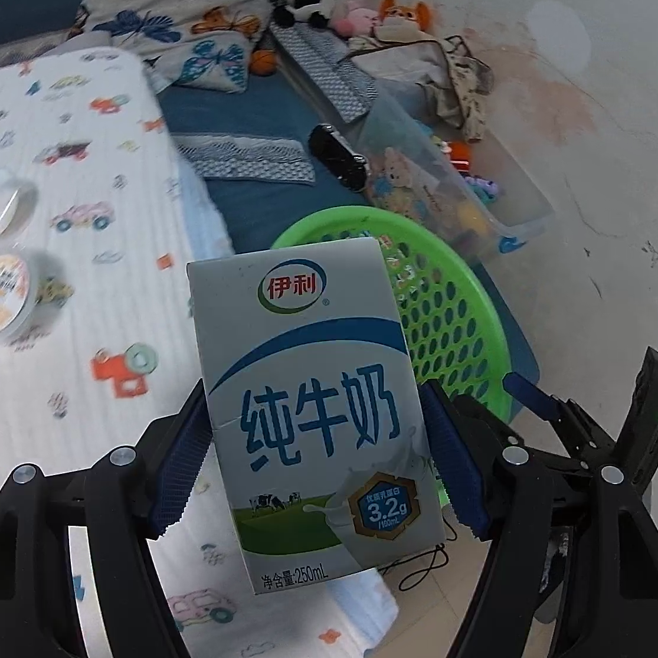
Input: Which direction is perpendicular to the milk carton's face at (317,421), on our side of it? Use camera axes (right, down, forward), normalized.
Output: (0.18, -0.20, -0.96)
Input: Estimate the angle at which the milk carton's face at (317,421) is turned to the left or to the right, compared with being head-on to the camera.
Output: 9° to the right
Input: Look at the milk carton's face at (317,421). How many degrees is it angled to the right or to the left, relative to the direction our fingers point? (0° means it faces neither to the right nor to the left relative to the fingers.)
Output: 9° to the right
